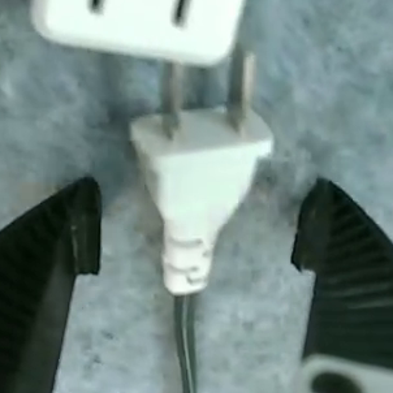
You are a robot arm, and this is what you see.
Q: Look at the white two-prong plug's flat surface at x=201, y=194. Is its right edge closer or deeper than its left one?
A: Deeper
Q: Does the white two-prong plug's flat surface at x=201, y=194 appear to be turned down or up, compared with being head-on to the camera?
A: Down
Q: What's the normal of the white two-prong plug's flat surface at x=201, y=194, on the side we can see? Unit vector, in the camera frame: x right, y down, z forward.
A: x=0.29, y=0.58, z=-0.76
